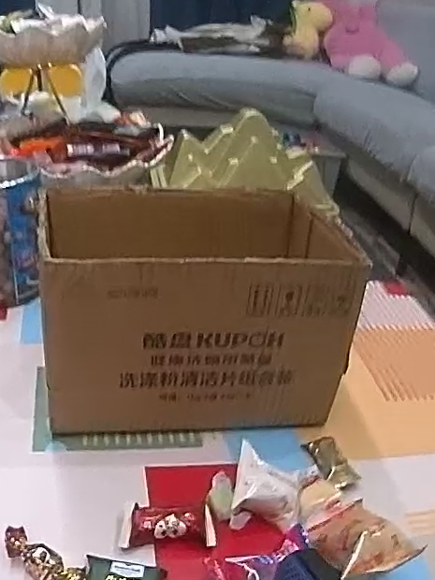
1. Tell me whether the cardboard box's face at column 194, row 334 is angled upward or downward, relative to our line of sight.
Down
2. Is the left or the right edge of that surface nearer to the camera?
Left
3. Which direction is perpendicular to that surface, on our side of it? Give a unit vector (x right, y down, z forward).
[0.22, 0.49, -0.84]
